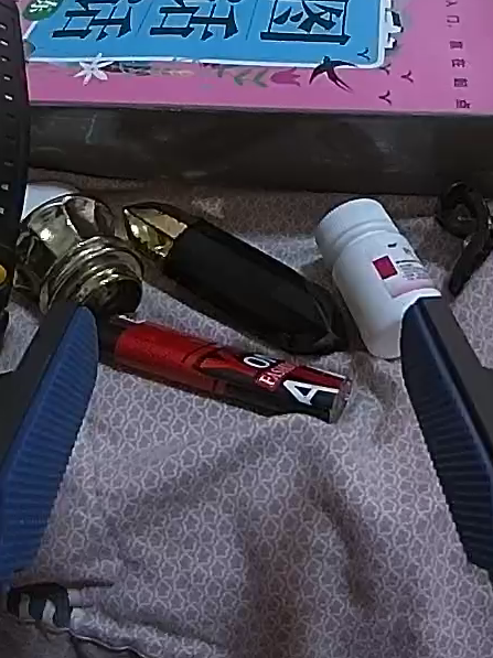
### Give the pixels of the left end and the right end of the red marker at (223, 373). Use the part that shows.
(102, 336) and (346, 404)

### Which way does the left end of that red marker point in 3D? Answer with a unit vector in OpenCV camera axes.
(-0.94, -0.24, 0.25)

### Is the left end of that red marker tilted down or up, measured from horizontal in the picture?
Up

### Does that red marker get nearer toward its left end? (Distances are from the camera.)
No

